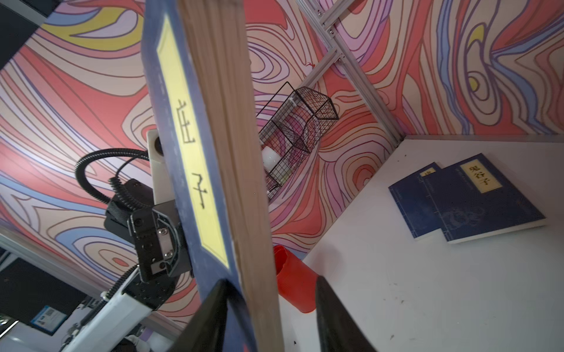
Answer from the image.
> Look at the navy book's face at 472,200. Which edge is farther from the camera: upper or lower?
The upper edge.
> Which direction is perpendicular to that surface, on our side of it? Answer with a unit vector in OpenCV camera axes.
(-0.65, -0.70, -0.30)
